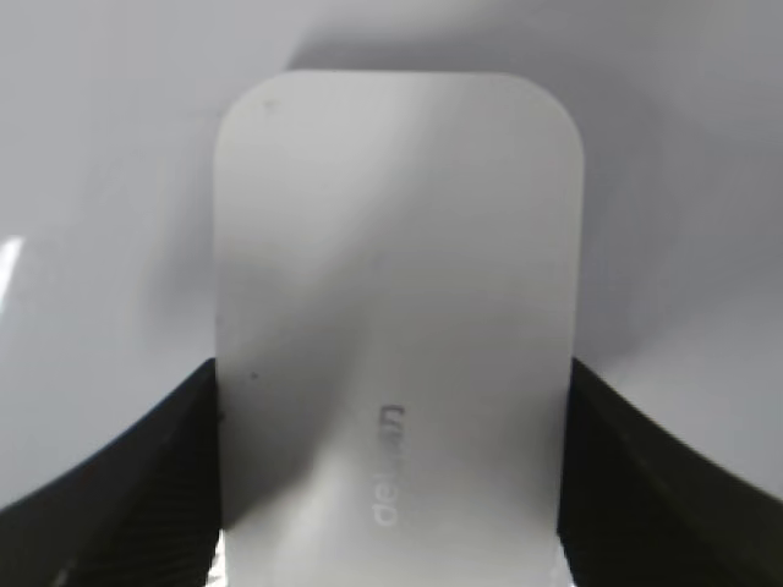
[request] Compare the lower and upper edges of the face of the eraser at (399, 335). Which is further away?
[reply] Lower.
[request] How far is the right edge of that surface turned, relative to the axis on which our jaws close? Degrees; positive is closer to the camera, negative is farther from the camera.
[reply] 3
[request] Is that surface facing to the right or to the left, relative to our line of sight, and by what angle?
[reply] Left by 1°.
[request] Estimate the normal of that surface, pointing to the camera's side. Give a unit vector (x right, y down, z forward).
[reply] x=-0.03, y=0.16, z=-0.99
